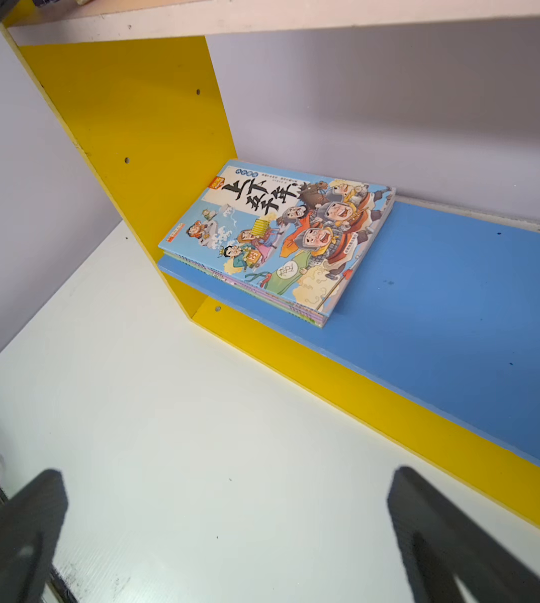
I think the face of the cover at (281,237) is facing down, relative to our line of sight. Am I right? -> no
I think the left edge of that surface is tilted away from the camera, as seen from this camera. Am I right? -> yes
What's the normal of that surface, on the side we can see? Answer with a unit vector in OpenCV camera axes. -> x=-0.16, y=-0.56, z=-0.81
